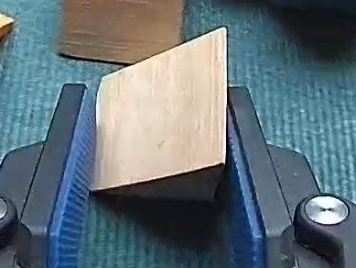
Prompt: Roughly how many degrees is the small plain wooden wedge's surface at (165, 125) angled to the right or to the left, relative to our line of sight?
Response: 42 degrees left.

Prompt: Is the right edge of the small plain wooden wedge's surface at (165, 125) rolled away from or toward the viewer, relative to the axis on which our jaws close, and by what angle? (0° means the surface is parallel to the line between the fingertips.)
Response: 42 degrees toward.

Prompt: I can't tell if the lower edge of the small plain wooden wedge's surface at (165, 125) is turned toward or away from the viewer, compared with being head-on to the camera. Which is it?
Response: Toward.

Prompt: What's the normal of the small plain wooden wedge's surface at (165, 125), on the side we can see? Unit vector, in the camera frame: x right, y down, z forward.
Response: [-0.63, -0.24, -0.74]

